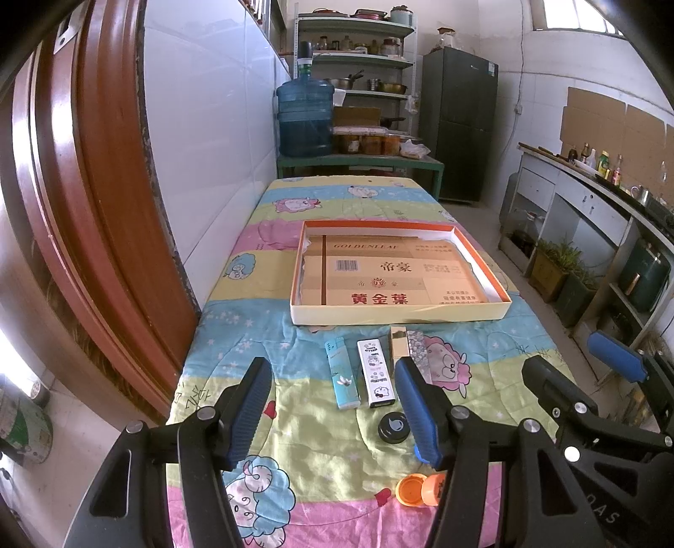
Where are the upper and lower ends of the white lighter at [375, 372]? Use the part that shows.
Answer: [367, 338] and [383, 406]
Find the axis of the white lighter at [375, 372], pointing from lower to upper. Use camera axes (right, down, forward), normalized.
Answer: (-0.12, -0.60, 0.79)
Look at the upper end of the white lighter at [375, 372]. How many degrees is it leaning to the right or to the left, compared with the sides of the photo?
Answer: 14° to the left.
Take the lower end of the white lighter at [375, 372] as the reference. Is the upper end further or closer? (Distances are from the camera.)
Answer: Further.
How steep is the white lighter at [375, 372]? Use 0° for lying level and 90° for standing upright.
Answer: 1°.
